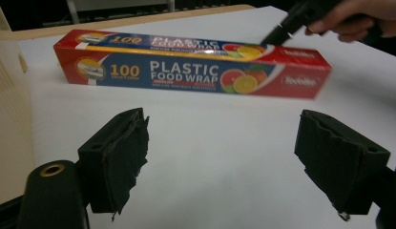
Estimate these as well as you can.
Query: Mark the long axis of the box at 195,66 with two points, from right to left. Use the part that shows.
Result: 328,80 and 54,52
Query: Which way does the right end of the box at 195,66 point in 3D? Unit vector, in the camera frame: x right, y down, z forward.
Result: x=1.00, y=0.09, z=0.03
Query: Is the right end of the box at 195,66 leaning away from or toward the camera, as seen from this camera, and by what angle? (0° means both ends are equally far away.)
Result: 0°
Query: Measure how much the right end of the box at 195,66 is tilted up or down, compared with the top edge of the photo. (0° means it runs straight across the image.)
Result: down by 6°
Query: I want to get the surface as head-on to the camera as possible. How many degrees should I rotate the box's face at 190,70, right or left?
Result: turn it right by 3°
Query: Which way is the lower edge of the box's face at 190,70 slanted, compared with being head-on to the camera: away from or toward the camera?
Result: away
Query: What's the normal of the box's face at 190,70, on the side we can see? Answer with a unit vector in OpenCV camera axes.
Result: x=-0.01, y=0.63, z=-0.77
